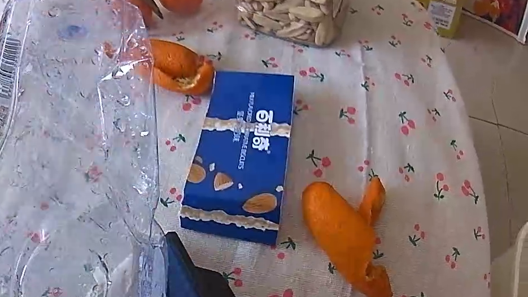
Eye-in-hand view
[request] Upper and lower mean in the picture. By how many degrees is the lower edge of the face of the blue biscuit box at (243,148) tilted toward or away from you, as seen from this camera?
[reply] Toward me by 31°.
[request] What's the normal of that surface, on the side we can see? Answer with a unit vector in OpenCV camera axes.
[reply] [-0.01, -0.52, -0.86]
